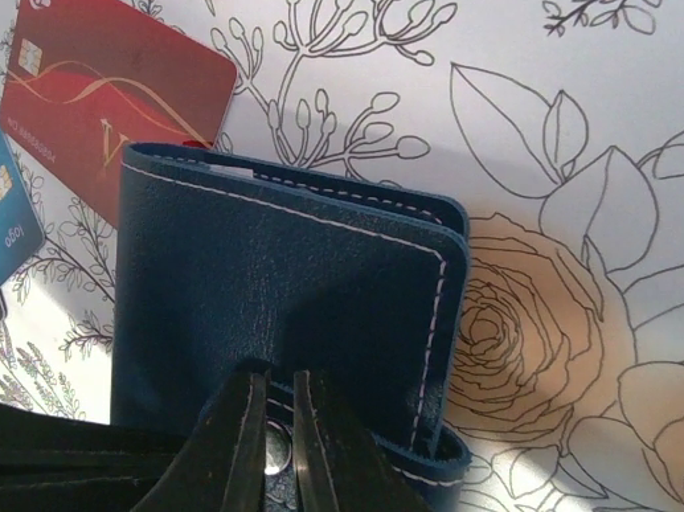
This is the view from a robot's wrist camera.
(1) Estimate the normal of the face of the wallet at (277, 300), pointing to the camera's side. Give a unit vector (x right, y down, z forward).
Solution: (-0.48, 0.21, -0.85)
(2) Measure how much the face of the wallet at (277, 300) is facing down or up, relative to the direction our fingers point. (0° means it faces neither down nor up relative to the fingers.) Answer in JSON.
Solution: {"direction": "up", "degrees": 17}
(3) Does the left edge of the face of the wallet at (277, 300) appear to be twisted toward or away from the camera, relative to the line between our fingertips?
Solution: Away
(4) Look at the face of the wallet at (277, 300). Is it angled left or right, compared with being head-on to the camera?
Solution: Left
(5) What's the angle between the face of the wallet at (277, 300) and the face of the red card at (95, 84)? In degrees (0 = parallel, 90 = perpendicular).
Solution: 2 degrees
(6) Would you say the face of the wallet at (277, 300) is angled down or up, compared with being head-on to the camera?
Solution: Down
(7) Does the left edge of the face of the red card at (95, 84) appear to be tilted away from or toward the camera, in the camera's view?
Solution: Away
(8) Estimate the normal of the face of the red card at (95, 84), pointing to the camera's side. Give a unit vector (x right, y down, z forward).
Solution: (-0.49, 0.18, -0.85)
